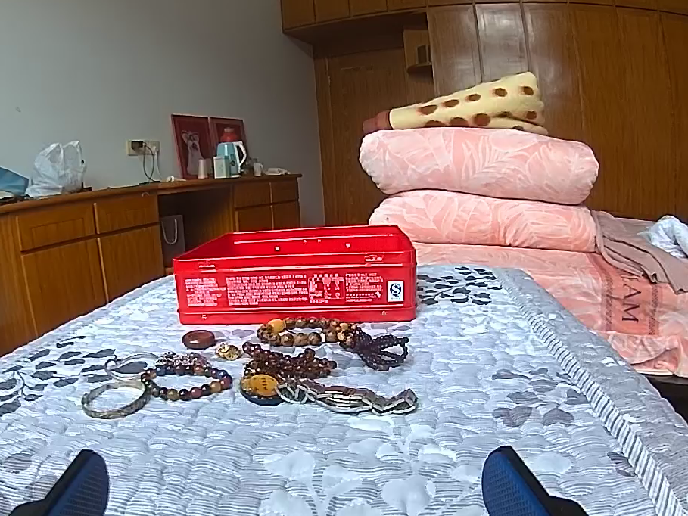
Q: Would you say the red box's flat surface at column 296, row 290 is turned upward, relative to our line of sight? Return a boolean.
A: False
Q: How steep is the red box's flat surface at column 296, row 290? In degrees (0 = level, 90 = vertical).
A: 90°.
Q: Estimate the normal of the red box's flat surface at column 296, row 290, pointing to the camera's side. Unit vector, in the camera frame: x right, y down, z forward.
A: (-0.03, 0.16, -0.99)
